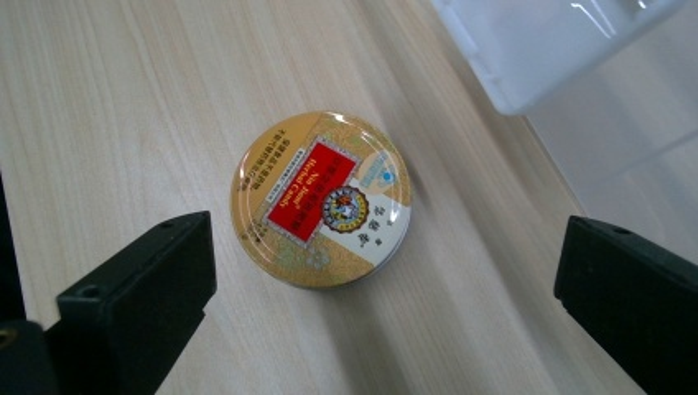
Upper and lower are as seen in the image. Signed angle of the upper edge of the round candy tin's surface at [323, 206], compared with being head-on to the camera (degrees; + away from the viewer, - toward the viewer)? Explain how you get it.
Normal (right, down, forward): x=-0.05, y=-0.26, z=-0.97
Result: 13

